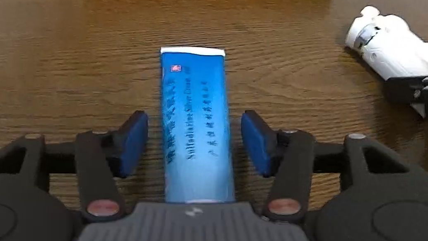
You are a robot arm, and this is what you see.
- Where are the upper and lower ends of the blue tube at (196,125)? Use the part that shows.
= (192,46) and (199,204)
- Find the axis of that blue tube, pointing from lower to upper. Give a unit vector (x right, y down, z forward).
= (-0.08, -0.79, 0.61)
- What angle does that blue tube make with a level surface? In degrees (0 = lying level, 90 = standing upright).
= 0°
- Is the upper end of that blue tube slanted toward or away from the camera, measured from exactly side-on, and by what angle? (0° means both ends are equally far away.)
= away from the camera by 40°
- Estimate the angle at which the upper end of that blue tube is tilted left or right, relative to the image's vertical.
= left by 3°
